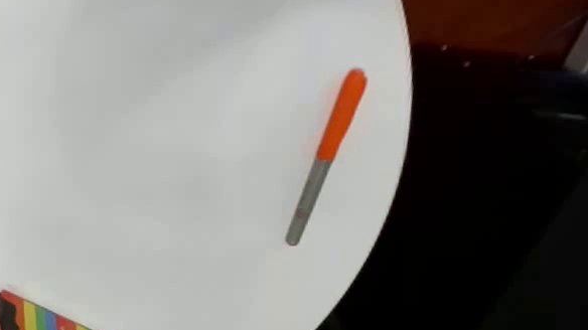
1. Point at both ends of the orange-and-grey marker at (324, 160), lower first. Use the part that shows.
(289, 245) and (361, 69)
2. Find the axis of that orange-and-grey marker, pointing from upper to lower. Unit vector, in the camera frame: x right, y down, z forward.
(-0.27, 0.86, 0.44)
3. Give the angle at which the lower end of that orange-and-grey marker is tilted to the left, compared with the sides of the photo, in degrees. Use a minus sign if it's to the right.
22
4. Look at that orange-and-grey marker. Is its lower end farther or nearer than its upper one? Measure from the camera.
Farther
